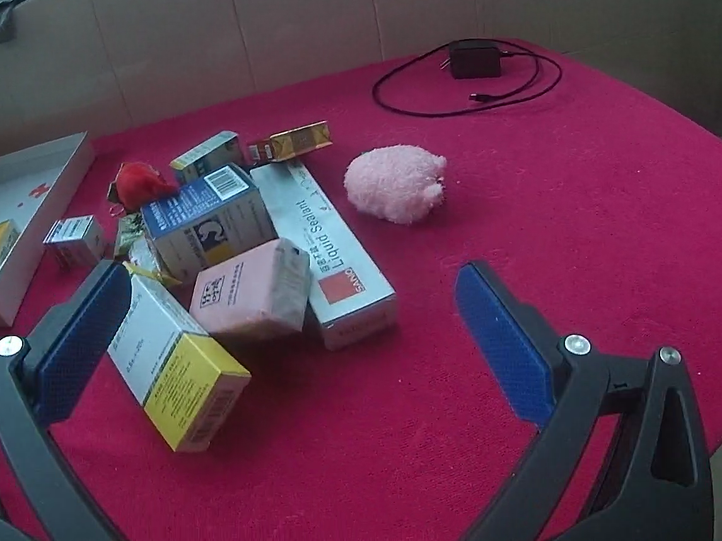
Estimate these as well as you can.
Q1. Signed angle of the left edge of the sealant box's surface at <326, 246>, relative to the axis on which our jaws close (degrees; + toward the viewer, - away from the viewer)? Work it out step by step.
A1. Normal (right, down, forward): (-0.11, -0.66, -0.74)
Line between the fingertips: (0.98, -0.03, 0.18)
Result: -13

